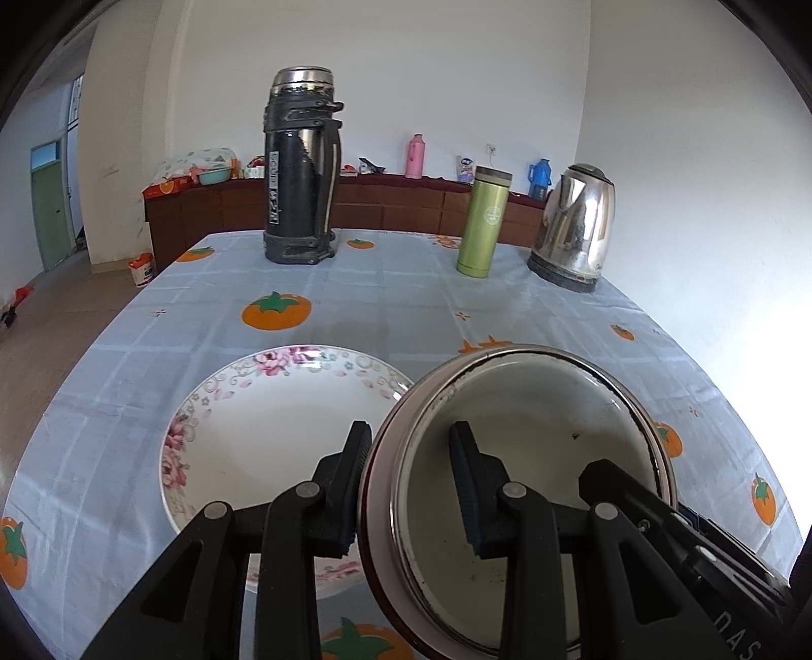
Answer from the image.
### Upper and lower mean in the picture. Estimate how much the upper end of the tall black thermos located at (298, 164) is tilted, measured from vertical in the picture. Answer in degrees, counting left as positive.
-2

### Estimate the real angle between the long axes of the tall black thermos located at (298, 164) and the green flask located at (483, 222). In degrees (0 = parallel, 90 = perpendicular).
3 degrees

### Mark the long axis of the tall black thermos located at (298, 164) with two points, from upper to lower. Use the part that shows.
(305, 66) and (299, 266)

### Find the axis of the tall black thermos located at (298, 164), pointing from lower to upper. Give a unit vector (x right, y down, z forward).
[0.09, -0.84, -0.53]

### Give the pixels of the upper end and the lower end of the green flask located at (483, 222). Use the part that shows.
(495, 168) and (470, 277)

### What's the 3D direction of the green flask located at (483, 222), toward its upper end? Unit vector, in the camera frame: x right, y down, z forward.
[0.14, -0.84, -0.52]

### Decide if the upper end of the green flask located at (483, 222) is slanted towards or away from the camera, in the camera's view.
towards the camera

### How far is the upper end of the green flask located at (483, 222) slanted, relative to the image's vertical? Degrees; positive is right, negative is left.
13

